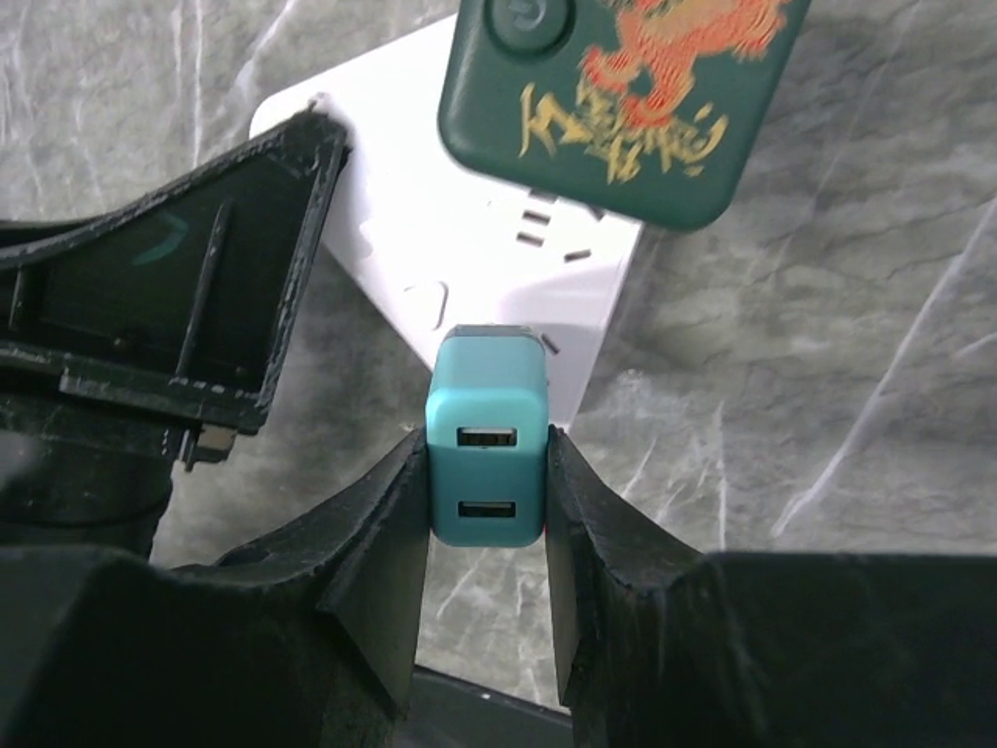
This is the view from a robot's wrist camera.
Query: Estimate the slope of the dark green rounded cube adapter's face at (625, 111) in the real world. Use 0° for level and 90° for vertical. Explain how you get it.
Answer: Normal (right, down, forward): (-0.16, 0.36, -0.92)
Up: (-0.43, 0.27, -0.86)
Result: 17 degrees
